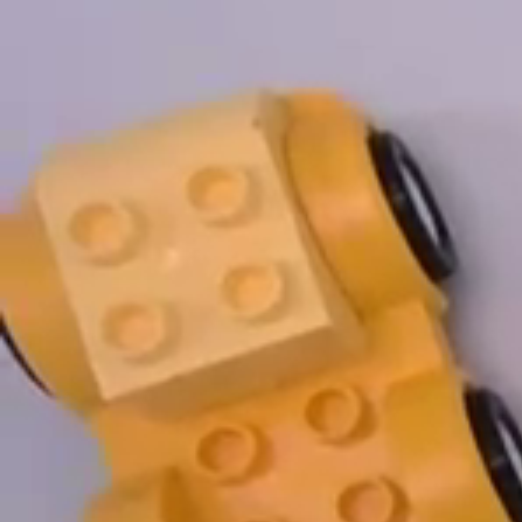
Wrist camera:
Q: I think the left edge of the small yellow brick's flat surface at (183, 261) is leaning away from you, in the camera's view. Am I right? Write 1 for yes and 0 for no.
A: 1
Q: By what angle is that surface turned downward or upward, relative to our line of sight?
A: up by 16°
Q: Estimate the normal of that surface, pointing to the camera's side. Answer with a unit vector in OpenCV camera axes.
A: x=-0.32, y=-0.26, z=-0.91
